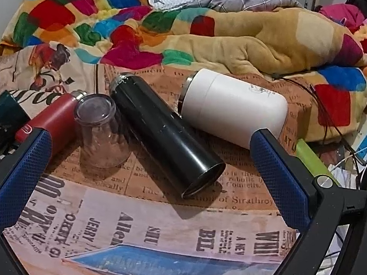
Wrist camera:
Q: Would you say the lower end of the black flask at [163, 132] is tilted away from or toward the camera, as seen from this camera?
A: toward
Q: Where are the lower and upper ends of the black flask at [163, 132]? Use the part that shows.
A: [210, 185] and [117, 77]
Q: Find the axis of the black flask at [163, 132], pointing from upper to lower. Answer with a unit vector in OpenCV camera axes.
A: [0.61, 0.66, -0.45]
